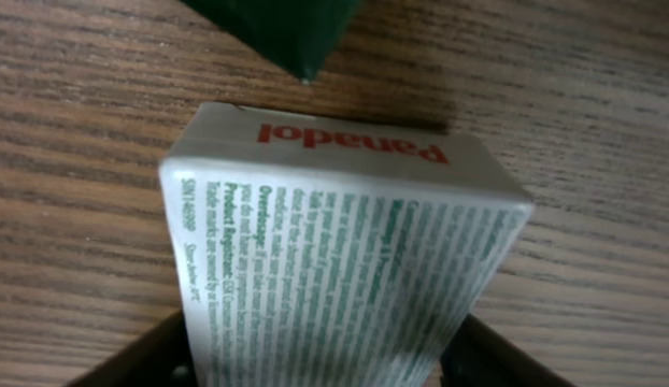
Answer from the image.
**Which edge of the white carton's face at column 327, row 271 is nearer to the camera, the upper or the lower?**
Upper

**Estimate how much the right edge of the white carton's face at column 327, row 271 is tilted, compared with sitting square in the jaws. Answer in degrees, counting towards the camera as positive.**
-3

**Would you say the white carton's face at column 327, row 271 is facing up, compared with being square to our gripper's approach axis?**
No

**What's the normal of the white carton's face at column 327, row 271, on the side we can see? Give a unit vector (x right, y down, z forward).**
x=0.06, y=0.56, z=-0.82

